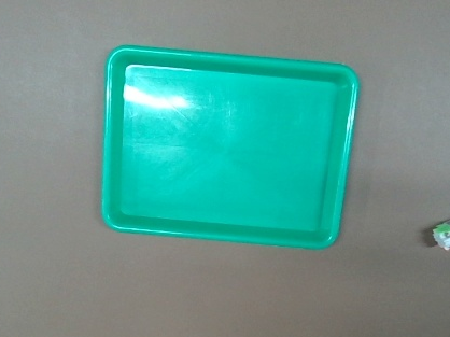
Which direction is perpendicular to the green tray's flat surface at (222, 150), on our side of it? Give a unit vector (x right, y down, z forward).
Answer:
[-0.03, 0.09, -1.00]
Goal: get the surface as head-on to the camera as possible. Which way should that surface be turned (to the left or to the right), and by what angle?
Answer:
Turn it to the right by 2°
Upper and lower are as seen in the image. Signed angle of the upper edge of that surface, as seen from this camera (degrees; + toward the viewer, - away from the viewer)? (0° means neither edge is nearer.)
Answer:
3
